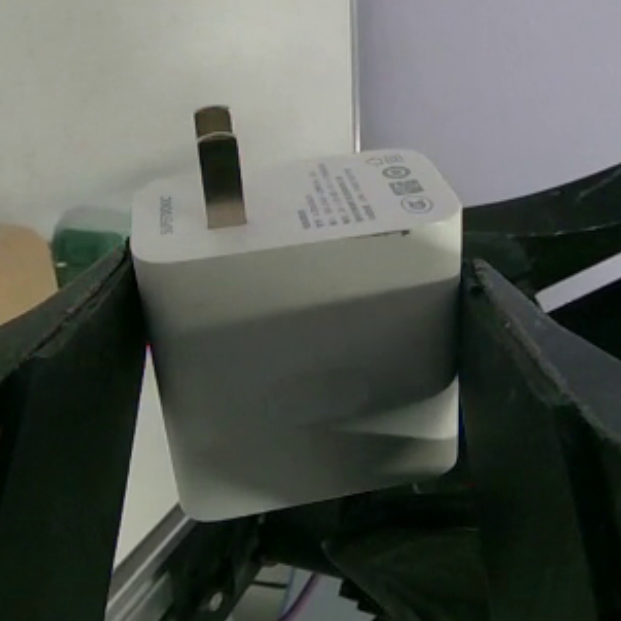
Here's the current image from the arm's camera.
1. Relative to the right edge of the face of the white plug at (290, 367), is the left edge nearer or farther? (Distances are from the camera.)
nearer
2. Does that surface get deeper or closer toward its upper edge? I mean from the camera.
closer
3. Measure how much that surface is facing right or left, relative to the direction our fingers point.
13 deg right
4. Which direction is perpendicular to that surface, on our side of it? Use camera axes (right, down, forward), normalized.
(0.16, 0.56, -0.81)
